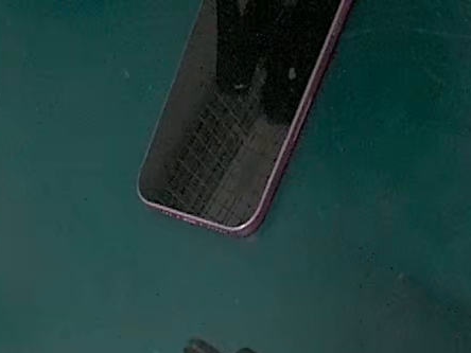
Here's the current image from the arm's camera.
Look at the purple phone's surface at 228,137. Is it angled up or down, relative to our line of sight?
Up.
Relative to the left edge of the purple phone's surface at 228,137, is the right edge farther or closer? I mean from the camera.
Closer.
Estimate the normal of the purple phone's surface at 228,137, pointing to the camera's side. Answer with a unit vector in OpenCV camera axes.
x=-0.38, y=-0.44, z=-0.81
